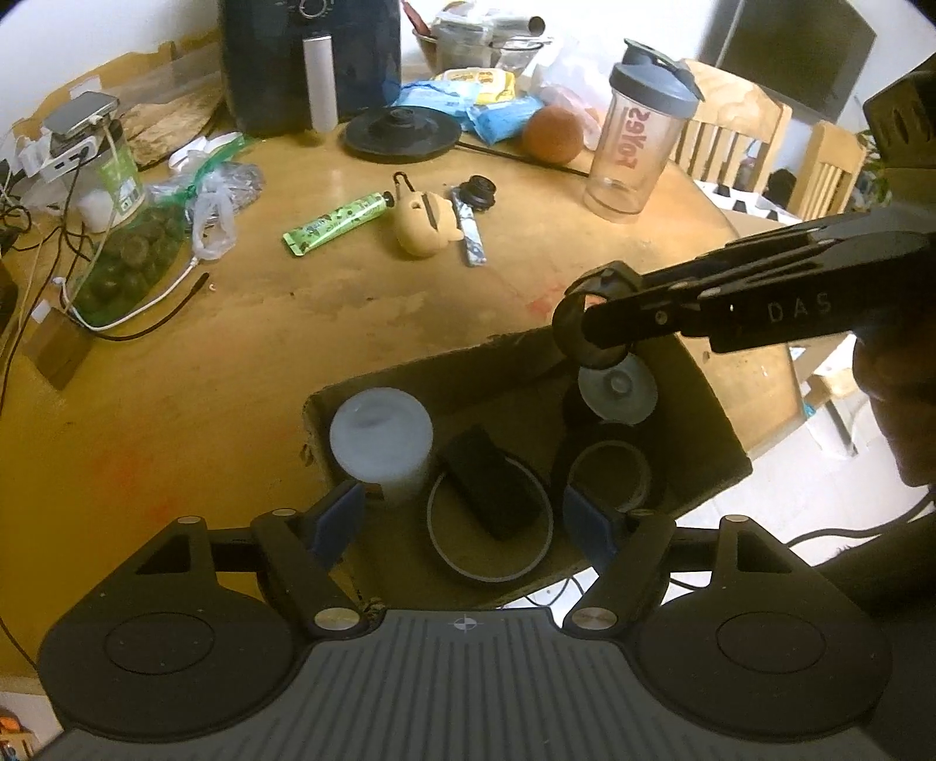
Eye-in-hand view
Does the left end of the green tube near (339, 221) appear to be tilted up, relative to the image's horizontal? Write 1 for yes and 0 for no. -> 0
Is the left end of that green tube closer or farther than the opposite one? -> Closer
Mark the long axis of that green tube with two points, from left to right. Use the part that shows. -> (288, 249) and (392, 196)
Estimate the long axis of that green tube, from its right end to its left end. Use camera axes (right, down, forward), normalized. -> [-0.80, 0.52, -0.29]
